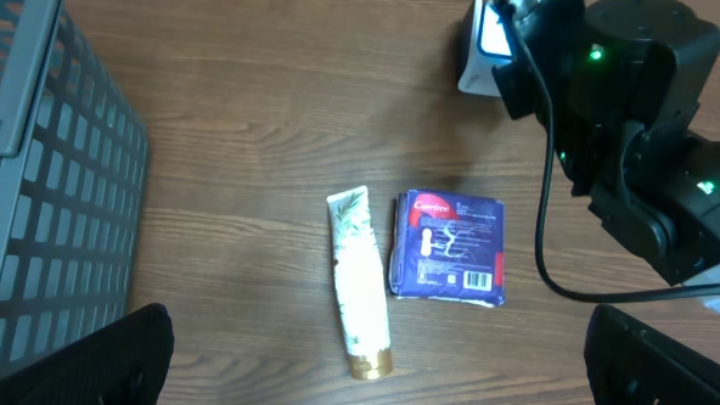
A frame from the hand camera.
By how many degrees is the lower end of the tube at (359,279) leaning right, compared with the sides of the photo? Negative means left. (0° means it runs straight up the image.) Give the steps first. Ends: lower (371,379); upper (348,188)
Result: 7
